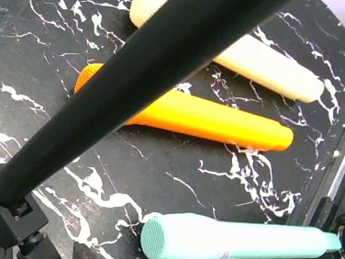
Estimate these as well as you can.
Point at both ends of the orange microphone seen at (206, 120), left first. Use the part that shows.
(132, 103) and (292, 140)
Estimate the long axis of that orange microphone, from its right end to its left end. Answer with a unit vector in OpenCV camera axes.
(-0.76, -0.19, -0.62)
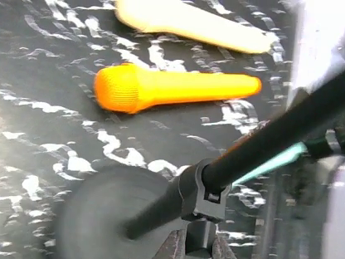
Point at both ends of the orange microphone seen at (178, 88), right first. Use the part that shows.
(260, 87) and (94, 89)
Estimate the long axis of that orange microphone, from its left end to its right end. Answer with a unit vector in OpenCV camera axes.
(0.74, -0.10, 0.66)
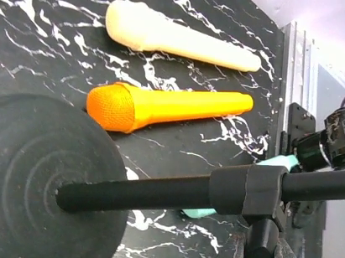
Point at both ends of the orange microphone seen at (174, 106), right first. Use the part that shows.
(253, 103) and (86, 109)
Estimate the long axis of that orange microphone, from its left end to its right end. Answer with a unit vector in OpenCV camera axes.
(0.74, -0.10, 0.67)
